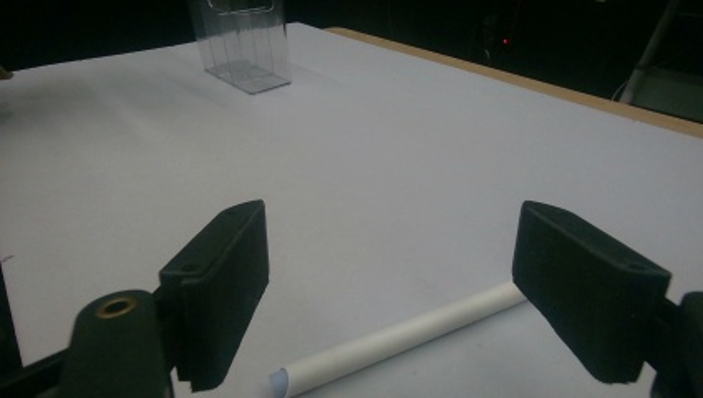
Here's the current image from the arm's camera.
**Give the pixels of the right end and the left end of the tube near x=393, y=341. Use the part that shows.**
x=521, y=290 and x=261, y=391

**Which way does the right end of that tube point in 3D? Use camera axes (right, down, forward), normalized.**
x=0.92, y=-0.22, z=0.32

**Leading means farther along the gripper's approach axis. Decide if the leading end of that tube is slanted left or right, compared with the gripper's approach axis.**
right

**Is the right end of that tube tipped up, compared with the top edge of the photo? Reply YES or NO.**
YES

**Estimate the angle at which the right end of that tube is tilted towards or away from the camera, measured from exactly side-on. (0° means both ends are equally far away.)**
away from the camera by 21°

